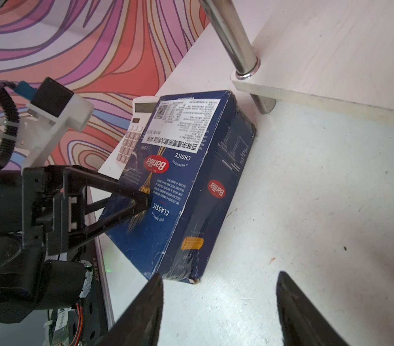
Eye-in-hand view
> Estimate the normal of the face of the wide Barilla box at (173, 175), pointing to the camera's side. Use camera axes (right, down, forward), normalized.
(-0.59, -0.39, -0.71)
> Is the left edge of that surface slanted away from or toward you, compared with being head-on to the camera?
away
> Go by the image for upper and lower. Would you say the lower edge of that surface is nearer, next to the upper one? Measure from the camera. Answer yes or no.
yes
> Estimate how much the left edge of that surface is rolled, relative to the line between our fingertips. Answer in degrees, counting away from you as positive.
30
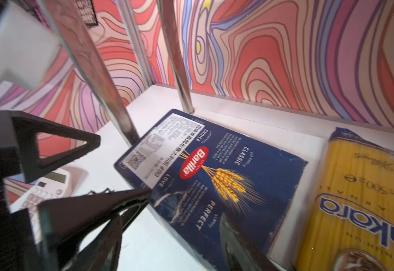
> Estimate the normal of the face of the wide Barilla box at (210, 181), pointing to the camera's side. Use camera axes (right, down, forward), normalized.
(-0.06, -0.64, -0.77)
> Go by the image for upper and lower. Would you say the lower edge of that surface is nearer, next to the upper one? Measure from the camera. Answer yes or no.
yes
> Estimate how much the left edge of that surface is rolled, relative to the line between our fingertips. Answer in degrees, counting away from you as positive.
11
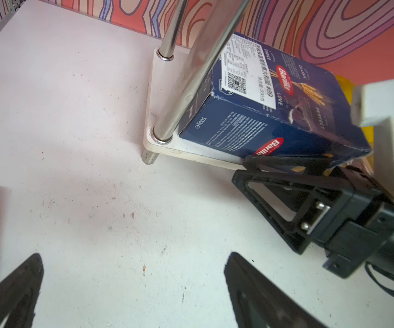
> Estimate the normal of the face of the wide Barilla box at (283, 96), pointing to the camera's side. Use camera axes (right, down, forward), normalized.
(0.51, -0.42, -0.75)
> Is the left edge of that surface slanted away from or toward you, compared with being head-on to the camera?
toward
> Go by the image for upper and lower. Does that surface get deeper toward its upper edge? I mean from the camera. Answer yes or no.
yes
